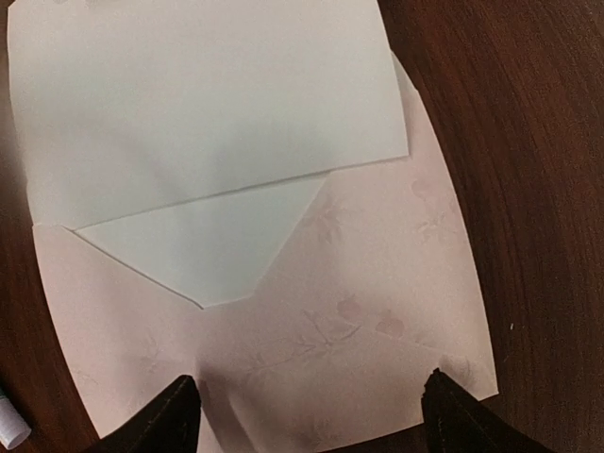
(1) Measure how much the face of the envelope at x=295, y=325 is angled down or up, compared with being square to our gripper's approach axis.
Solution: 27 degrees up
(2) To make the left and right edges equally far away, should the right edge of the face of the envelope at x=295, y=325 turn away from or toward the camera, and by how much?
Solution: turn it 5 degrees away from the camera
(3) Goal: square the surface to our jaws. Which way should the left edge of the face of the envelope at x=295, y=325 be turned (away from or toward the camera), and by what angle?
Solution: turn it 2 degrees toward the camera
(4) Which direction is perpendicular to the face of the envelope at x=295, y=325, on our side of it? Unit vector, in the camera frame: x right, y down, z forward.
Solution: [-0.06, -0.05, -1.00]
